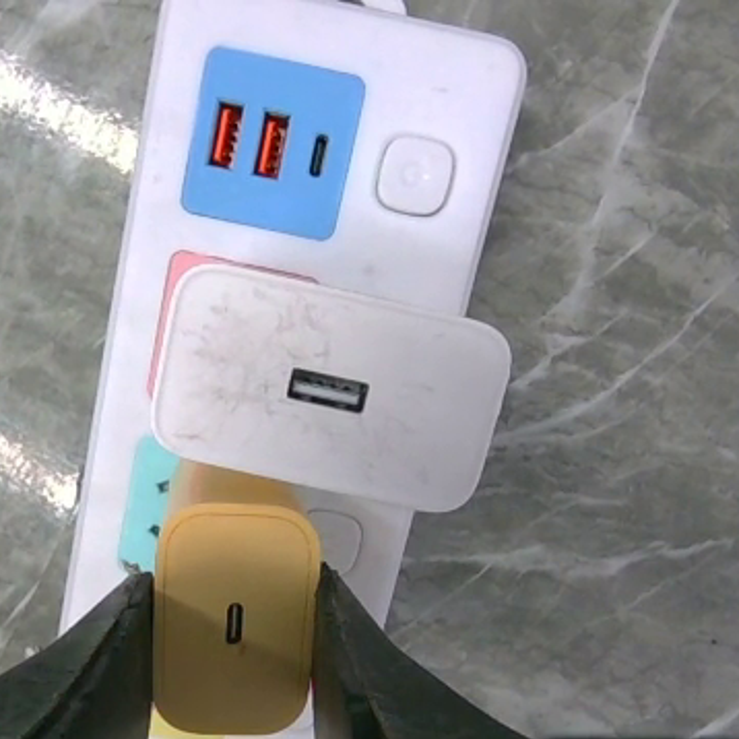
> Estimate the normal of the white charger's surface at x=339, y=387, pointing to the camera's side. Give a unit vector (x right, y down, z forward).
[0.09, 0.10, -0.99]
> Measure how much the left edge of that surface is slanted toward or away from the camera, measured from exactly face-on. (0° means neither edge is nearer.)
Toward the camera by 3°.
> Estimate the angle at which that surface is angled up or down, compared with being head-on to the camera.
Down by 7°.
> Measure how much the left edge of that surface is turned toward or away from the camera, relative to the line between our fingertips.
Away from the camera by 2°.
